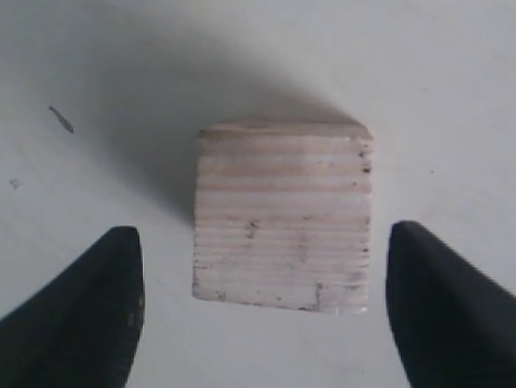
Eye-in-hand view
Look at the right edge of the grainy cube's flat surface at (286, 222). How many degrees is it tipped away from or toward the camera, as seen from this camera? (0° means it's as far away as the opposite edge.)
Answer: 6° toward
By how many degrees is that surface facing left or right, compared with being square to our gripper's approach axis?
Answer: 10° left
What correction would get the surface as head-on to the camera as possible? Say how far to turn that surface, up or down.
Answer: turn it 13° up
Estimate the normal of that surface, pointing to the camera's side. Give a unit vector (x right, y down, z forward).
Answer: x=-0.15, y=0.17, z=-0.97
